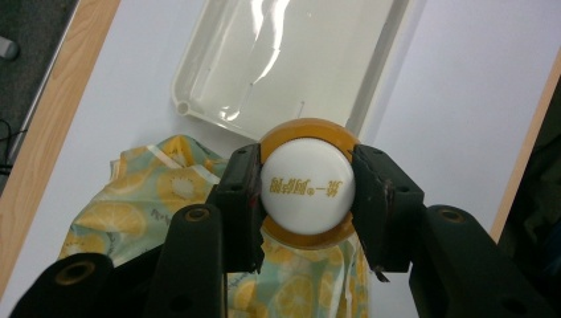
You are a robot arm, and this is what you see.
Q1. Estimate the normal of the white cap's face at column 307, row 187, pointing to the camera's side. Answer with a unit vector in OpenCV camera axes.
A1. x=-0.06, y=0.02, z=-1.00

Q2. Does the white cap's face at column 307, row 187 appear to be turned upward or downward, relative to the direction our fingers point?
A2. upward

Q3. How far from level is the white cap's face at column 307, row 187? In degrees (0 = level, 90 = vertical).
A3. 5 degrees

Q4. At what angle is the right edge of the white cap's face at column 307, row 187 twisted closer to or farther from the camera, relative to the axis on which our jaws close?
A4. closer to the camera by 4 degrees

